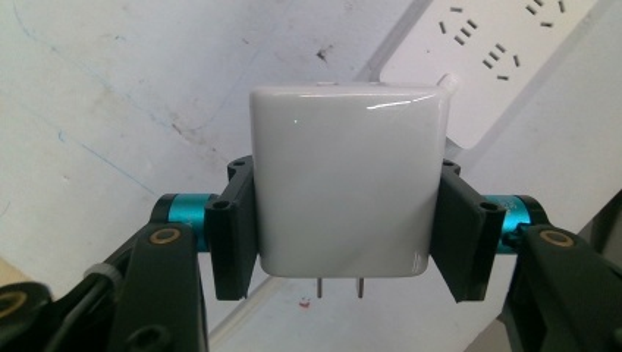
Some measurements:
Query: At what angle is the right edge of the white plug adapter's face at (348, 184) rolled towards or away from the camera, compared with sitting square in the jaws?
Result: 1° towards the camera
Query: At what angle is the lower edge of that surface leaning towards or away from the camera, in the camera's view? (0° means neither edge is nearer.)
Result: 19° away from the camera
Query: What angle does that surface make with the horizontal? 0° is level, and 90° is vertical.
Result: 6°
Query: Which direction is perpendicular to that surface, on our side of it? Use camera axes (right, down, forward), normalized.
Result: [-0.01, 0.29, -0.96]
